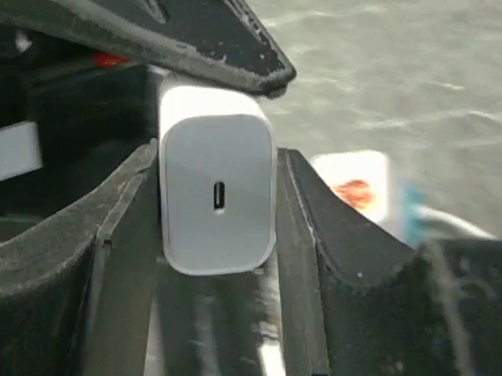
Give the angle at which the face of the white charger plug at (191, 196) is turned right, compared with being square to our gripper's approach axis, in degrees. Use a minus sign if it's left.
16

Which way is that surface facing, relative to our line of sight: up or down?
Down

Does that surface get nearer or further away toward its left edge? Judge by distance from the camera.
Nearer

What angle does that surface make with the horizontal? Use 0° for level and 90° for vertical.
62°

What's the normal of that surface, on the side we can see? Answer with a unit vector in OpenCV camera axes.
(0.23, 0.42, -0.88)

